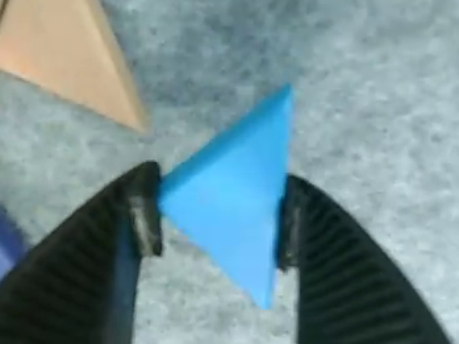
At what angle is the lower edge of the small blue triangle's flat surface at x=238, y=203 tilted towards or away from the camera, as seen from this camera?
33 deg away
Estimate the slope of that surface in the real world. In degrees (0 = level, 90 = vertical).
10 deg
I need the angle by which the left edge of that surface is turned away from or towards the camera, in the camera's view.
5 deg towards
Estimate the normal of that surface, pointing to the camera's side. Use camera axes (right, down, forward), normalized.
x=0.07, y=0.50, z=-0.86
